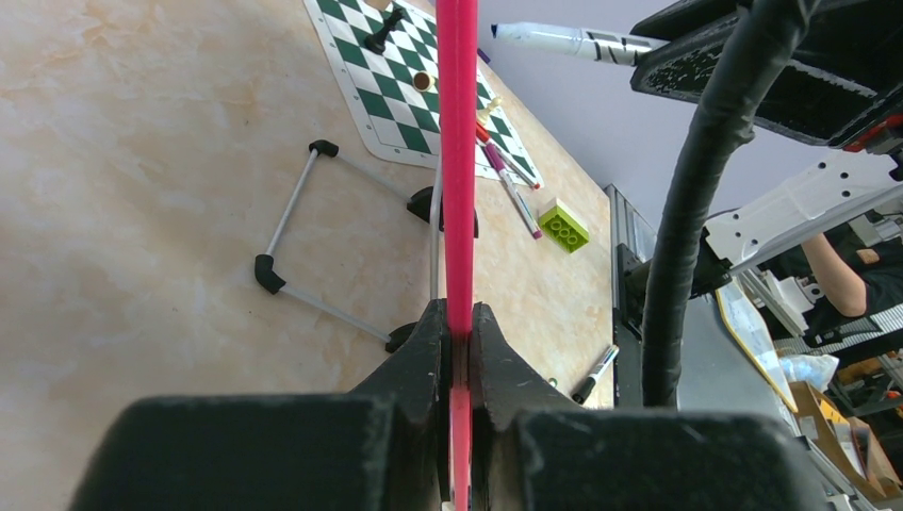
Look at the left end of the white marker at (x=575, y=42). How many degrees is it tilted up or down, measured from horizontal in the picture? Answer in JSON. {"direction": "up", "degrees": 9}
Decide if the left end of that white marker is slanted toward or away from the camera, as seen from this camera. Toward.
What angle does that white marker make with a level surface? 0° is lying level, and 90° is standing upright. 32°.
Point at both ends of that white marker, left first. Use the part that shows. (x=490, y=30) and (x=663, y=56)
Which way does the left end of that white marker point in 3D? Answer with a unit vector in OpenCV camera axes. x=-0.99, y=-0.06, z=-0.15
